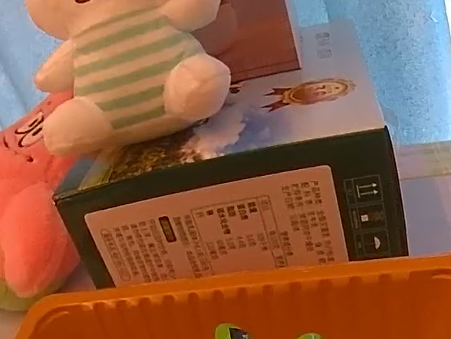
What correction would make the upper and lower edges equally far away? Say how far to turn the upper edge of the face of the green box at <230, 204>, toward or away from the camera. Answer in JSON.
{"turn": "away", "degrees": 27}
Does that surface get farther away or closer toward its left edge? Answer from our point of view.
Farther away
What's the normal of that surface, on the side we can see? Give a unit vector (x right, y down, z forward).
(-0.14, 0.40, -0.91)
